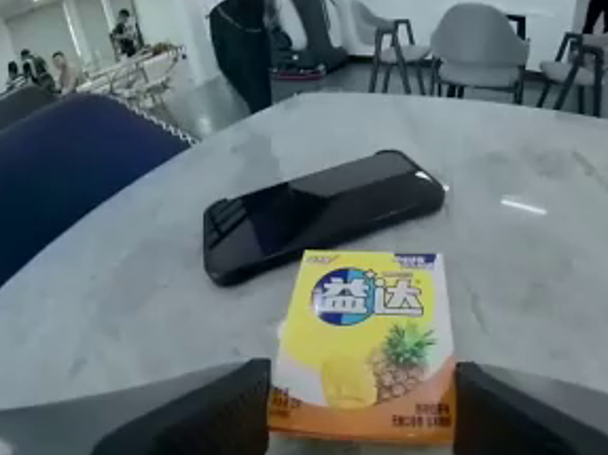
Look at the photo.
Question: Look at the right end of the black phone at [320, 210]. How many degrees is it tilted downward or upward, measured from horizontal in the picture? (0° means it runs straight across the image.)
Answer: upward by 18°

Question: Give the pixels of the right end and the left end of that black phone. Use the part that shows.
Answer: [440, 172] and [197, 250]

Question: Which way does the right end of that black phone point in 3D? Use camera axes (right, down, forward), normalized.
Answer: [0.95, -0.31, 0.05]

